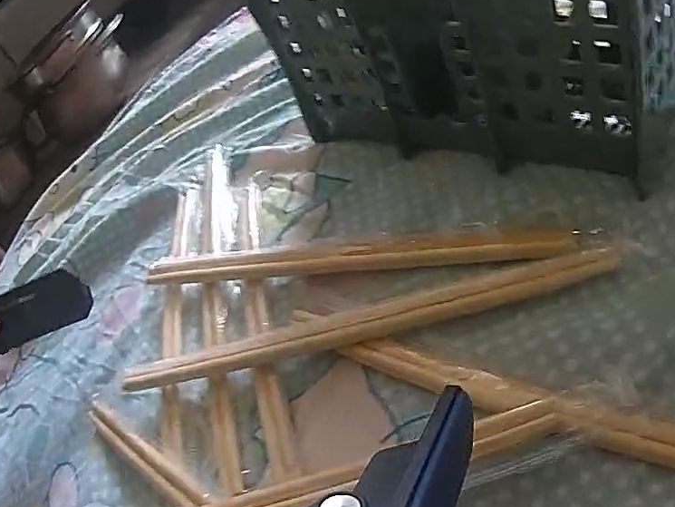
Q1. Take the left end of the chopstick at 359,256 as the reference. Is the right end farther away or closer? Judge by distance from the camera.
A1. closer

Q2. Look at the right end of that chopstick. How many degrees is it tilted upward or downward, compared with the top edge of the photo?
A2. 4° upward

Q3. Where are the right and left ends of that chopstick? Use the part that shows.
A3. 577,241 and 146,273

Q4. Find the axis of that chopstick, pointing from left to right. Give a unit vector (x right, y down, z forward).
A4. (0.87, -0.07, -0.48)

